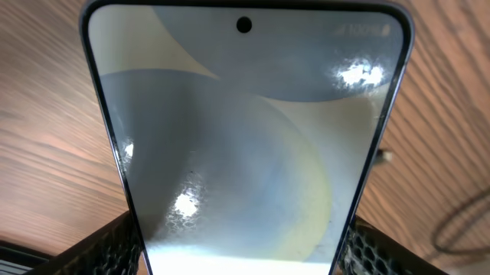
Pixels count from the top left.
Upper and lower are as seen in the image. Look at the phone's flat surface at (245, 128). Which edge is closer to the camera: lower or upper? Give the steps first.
Normal (right, down, forward): [-0.03, 0.46, -0.89]
Result: upper
